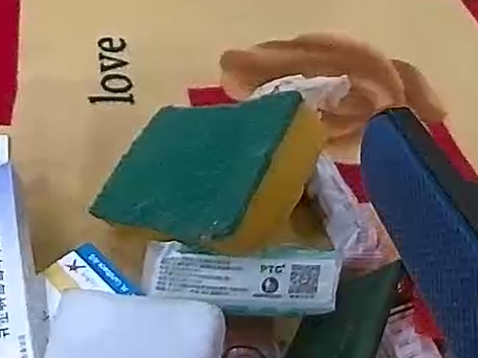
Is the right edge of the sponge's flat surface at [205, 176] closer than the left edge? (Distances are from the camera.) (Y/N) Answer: Y
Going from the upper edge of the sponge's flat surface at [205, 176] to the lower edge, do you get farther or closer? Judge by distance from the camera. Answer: Closer
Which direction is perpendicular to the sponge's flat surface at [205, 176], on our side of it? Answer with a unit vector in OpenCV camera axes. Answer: x=-0.61, y=-0.57, z=-0.55
